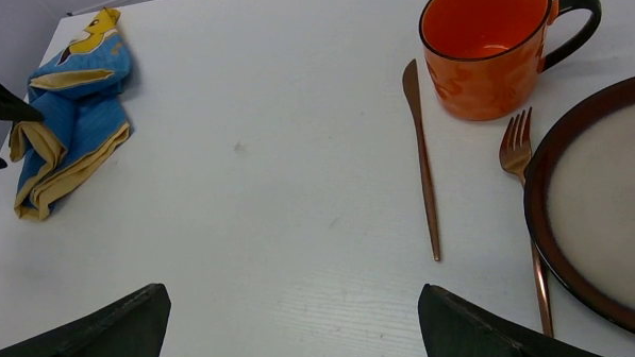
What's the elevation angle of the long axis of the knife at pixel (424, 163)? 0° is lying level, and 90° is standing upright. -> 1°.
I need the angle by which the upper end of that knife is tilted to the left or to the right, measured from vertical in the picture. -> 9° left.
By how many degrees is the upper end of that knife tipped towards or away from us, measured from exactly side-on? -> 32° away.
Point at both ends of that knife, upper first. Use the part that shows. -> (408, 61) and (438, 260)
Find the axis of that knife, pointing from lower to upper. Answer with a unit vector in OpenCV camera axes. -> (-0.03, -0.86, 0.50)
